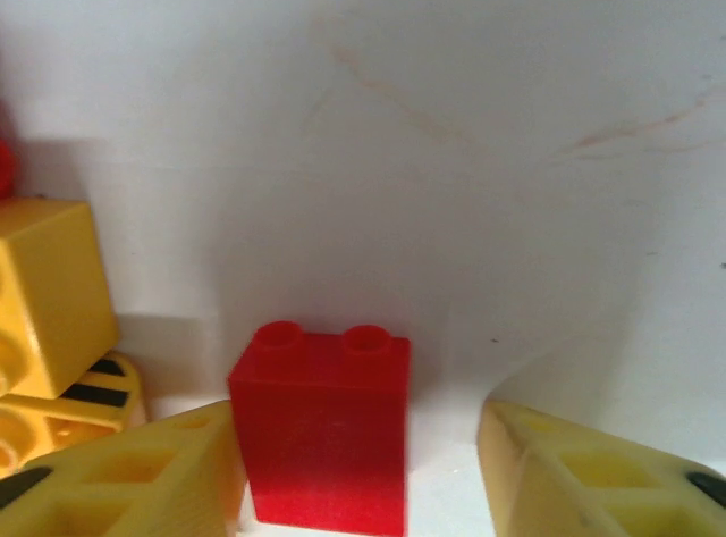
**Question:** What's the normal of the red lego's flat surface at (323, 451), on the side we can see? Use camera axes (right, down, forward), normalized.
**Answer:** [-0.11, 0.43, -0.90]

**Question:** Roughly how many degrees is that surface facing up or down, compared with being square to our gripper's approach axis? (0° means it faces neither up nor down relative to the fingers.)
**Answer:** up by 2 deg

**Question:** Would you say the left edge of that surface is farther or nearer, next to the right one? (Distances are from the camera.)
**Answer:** farther

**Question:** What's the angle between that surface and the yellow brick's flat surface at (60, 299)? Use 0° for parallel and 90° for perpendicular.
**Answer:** 87 deg

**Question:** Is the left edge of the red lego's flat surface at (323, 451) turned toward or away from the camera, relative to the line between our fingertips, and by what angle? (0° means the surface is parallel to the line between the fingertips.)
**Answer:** away by 6 deg

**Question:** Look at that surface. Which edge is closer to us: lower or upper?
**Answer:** upper

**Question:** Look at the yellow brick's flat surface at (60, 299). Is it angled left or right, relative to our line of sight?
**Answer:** right

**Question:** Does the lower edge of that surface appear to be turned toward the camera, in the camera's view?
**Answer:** nope

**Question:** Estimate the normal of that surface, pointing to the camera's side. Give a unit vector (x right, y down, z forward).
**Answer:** [0.99, 0.10, -0.13]

